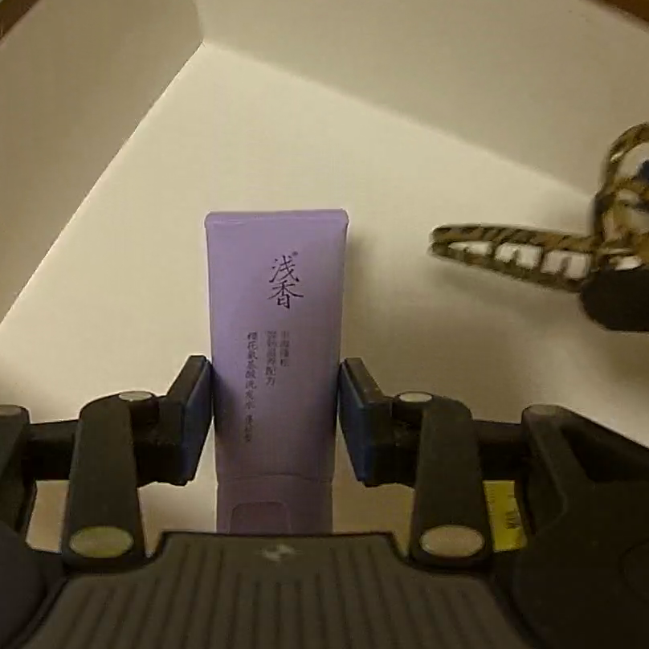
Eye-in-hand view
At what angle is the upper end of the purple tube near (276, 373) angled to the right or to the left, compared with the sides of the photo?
Right by 1°.
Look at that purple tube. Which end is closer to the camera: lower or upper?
Upper.
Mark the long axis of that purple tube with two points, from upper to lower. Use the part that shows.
(278, 210) and (274, 534)
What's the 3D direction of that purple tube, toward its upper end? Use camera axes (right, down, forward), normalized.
(0.03, -0.97, -0.25)
